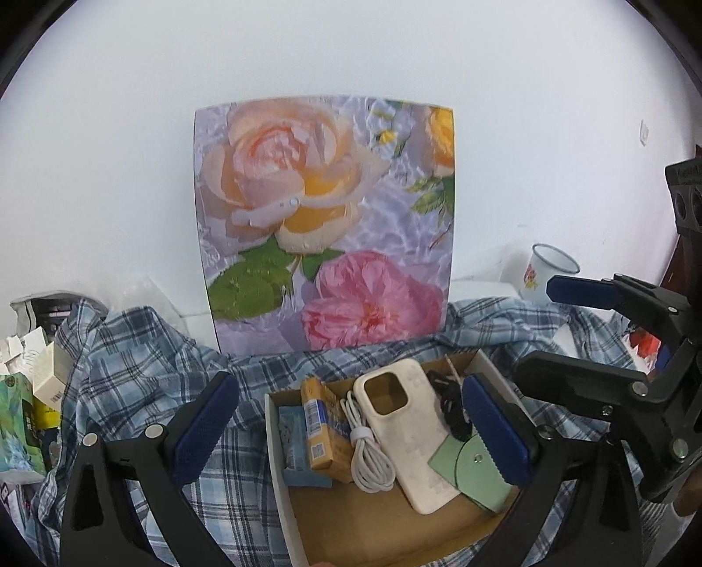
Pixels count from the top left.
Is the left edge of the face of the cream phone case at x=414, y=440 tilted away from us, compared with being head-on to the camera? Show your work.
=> Normal (right, down, forward): x=0.20, y=-0.63, z=-0.75
Result: Nope.
